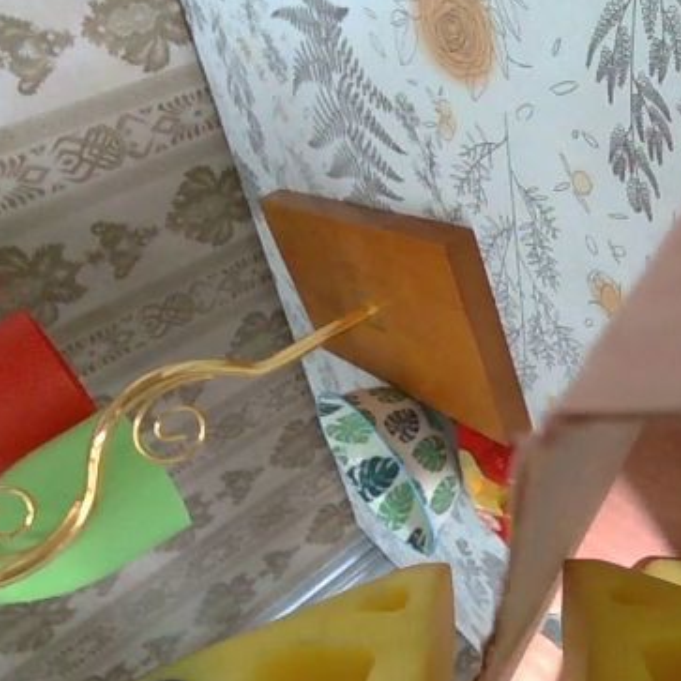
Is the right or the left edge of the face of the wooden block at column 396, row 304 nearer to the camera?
The right edge

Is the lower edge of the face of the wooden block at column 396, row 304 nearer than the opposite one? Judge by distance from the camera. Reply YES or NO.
NO

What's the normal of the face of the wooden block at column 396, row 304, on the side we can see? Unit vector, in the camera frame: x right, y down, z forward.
[-0.81, 0.50, -0.32]

